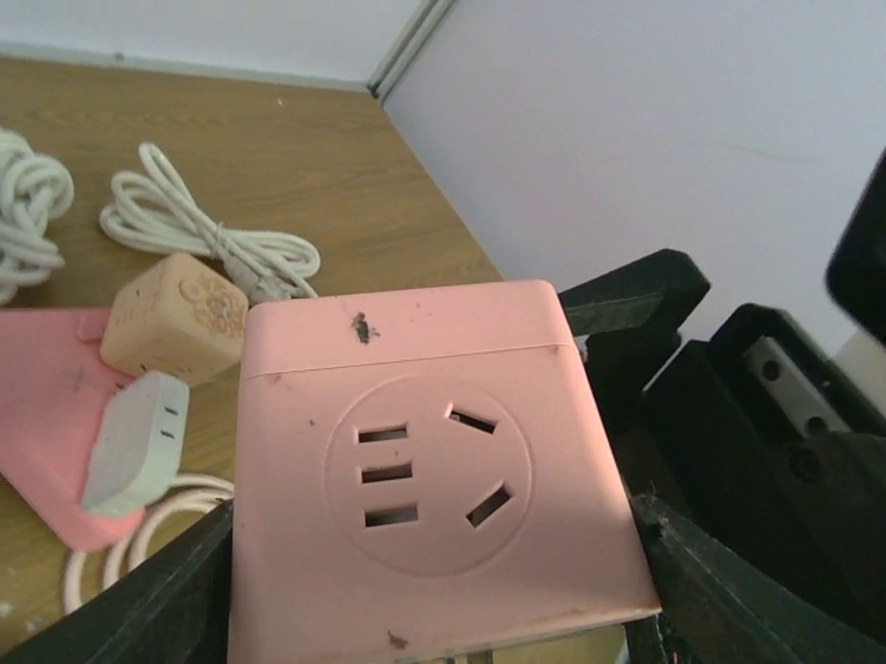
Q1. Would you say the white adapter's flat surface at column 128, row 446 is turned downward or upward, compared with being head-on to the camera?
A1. upward

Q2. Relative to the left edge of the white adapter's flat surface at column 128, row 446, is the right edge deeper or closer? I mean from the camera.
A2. closer

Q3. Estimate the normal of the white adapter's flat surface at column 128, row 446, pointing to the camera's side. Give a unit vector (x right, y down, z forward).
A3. [-0.53, -0.44, -0.73]

